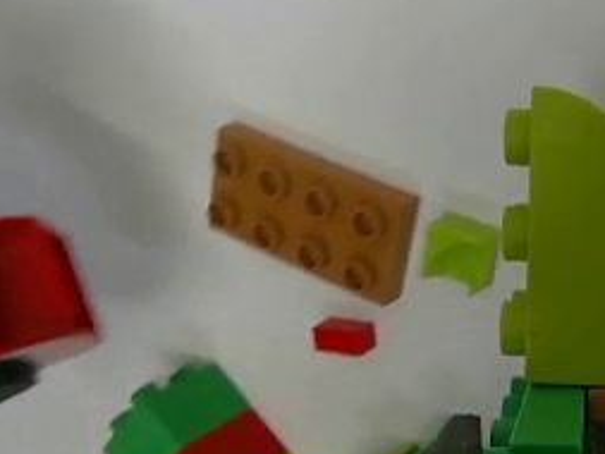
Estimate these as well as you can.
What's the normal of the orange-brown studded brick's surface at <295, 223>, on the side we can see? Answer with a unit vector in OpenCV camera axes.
x=-0.63, y=0.21, z=-0.75
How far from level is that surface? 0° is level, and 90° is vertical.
1 degree
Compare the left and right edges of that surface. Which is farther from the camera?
left
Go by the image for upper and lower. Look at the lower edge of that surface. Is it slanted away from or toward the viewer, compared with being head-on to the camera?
away
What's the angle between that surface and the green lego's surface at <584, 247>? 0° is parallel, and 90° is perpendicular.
25 degrees
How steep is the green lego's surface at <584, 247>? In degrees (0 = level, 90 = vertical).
25 degrees
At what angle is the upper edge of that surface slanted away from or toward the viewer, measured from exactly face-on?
toward by 2 degrees
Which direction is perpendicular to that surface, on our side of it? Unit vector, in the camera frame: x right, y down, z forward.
x=-0.30, y=0.02, z=-0.95
